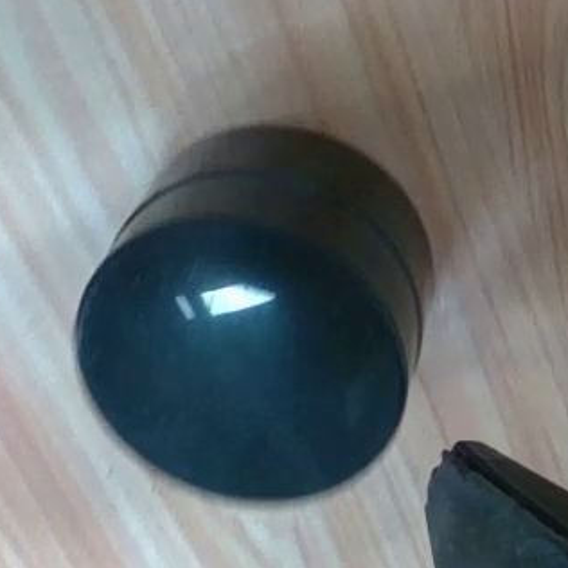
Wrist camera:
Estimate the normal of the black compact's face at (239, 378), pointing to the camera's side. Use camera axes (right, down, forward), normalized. [-0.18, 0.45, -0.87]
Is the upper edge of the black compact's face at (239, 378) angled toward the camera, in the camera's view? yes
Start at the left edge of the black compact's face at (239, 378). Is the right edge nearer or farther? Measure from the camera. nearer
